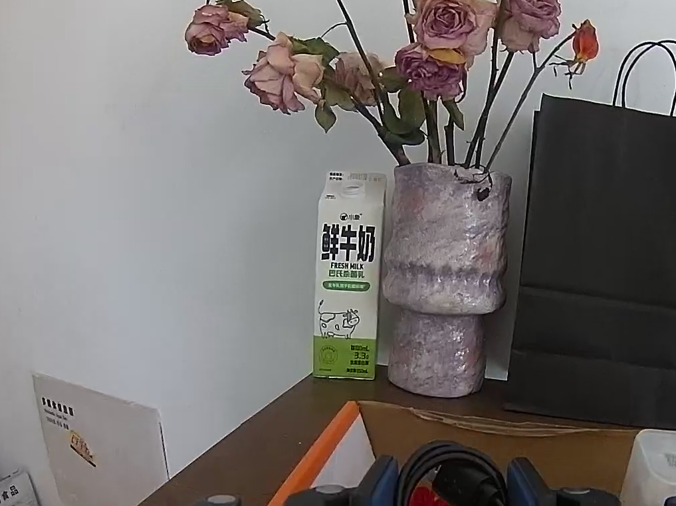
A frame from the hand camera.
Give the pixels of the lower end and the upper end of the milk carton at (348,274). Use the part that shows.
(344,378) and (355,171)
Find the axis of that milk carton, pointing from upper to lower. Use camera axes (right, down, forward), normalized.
(-0.05, 1.00, 0.06)
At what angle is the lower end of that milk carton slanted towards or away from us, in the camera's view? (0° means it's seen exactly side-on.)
away from us by 6 deg
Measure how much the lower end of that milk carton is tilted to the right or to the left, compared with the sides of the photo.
to the left by 3 deg
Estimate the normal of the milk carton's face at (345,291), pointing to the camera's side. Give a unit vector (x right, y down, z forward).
(-0.14, 0.06, -0.99)
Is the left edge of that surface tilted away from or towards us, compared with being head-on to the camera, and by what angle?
away from us by 7 deg
